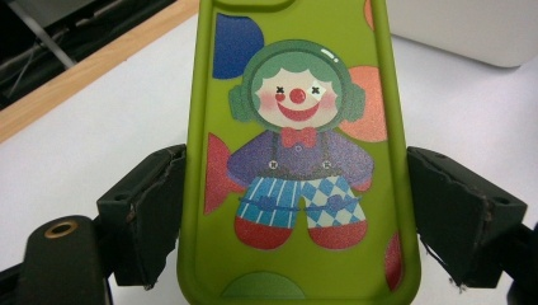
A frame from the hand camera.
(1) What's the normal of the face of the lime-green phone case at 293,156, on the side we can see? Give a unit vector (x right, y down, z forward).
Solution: [0.01, -0.25, -0.97]
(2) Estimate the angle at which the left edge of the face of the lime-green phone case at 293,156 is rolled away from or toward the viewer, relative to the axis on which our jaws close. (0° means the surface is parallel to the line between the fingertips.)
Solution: Toward by 1 deg
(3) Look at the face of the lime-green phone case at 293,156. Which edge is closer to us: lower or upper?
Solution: Lower
